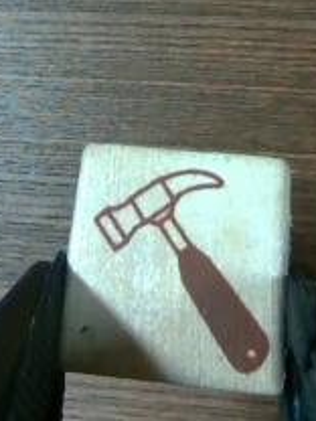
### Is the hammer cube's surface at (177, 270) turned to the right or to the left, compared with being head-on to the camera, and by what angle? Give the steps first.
Normal (right, down, forward): x=-0.08, y=-0.14, z=-0.99
Result: 3° left

